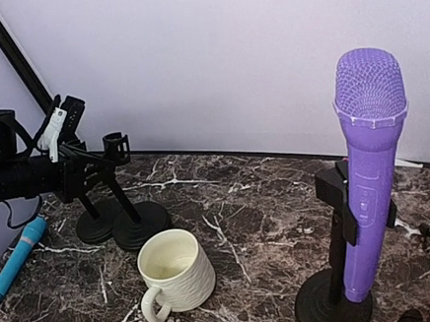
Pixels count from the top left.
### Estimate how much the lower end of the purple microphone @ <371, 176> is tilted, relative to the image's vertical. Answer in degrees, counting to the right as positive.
0

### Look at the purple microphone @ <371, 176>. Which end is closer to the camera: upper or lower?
Upper.

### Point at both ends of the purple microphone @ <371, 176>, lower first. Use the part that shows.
<359, 302> and <361, 48>

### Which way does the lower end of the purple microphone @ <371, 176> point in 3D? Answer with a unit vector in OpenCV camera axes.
(0.30, 0.77, 0.56)

